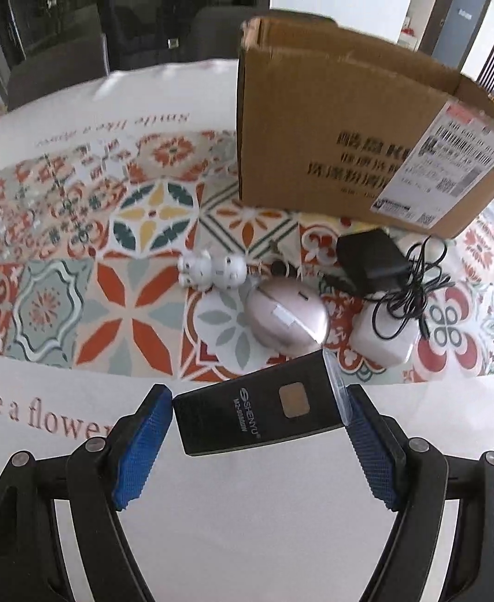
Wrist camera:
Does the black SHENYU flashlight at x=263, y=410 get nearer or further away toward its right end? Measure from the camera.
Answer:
nearer
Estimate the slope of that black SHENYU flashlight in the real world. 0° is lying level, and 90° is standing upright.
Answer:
21°
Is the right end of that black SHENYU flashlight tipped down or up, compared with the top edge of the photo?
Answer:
up
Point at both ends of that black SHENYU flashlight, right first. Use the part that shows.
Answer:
x=346, y=382 and x=179, y=432
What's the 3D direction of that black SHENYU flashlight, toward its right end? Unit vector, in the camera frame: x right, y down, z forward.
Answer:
[0.91, -0.37, -0.21]
